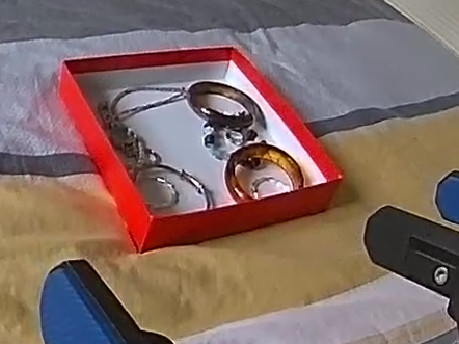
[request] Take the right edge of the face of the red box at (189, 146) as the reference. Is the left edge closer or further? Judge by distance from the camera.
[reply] closer
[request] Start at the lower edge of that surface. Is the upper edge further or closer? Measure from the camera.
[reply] further
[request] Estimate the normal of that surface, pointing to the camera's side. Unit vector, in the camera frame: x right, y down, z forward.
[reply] (0.31, -0.72, -0.61)
